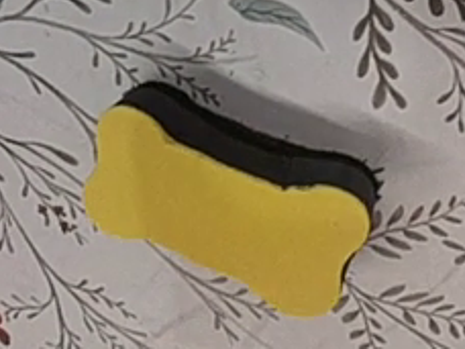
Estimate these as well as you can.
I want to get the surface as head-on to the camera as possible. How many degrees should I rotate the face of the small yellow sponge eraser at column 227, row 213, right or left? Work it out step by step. Normal (right, down, forward): x=-0.32, y=0.42, z=-0.85
Result: turn it right by 22 degrees
